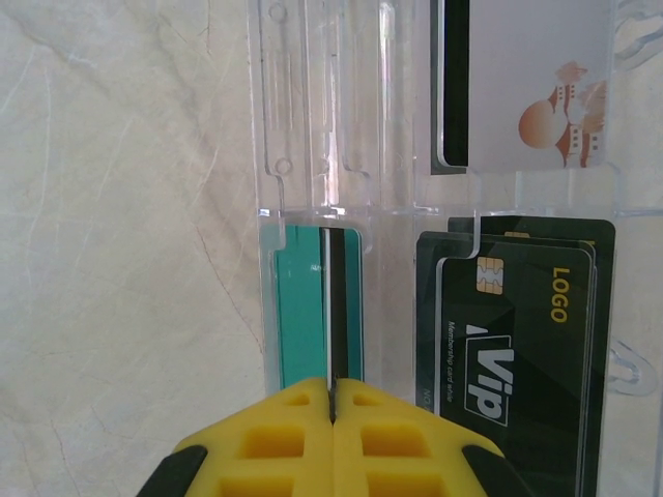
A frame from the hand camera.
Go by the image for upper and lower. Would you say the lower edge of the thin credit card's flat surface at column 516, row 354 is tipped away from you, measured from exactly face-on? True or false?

true

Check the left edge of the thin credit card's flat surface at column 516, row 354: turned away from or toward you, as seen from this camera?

away from me

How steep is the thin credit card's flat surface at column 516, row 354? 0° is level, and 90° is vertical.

64°

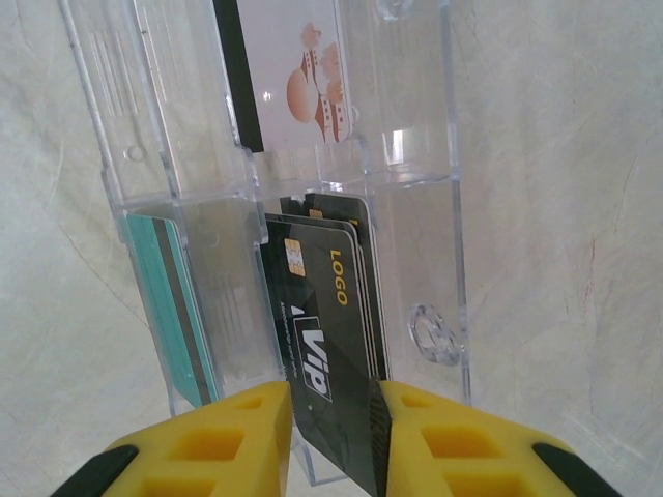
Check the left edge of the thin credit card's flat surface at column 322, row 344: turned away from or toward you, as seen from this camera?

away from me

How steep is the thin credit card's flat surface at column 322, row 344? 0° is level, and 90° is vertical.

64°

